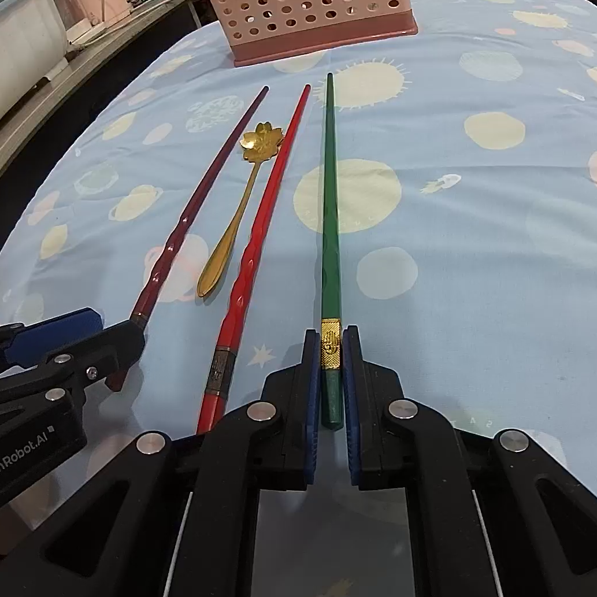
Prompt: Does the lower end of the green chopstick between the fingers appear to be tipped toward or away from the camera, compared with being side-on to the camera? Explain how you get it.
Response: Ends: lower (331,430); upper (329,73)
Axis, upper to lower (right, down, forward): [-0.05, 0.86, -0.51]
Result: toward

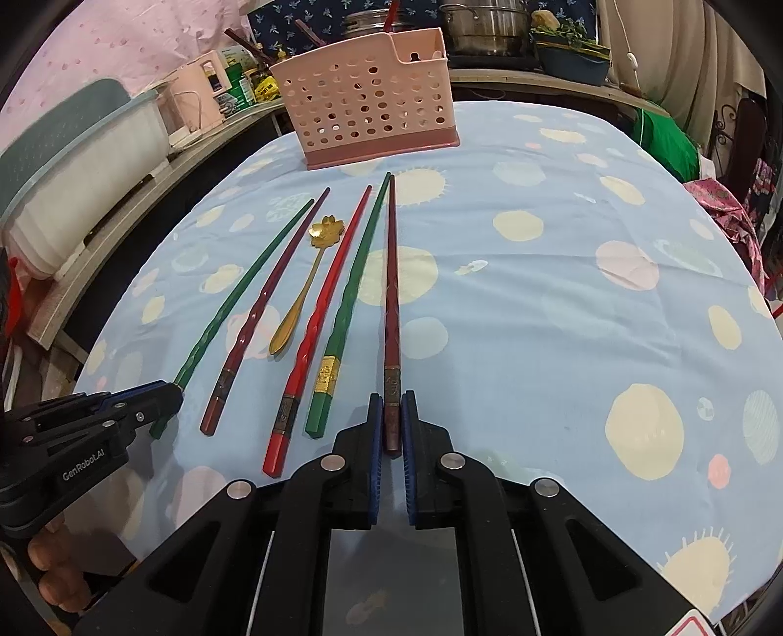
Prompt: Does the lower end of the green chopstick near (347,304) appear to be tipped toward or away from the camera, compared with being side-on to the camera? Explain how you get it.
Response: Ends: lower (312,437); upper (389,172)
Axis, upper to lower (right, down, forward): [-0.13, 0.78, -0.61]
Result: toward

